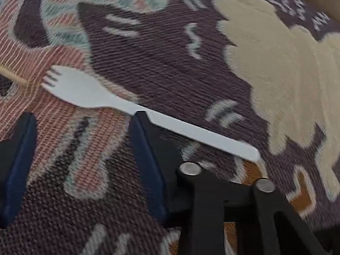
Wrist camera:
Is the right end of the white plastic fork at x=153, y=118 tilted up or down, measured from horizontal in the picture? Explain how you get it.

Ends: right x=261, y=156; left x=45, y=74
Result: down

